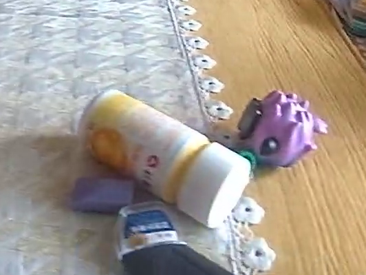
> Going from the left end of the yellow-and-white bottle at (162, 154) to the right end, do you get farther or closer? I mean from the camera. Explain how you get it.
Ends: right (238, 201); left (85, 109)
Axis, left to right (right, down, forward): [0.81, 0.45, -0.38]
Result: Closer.
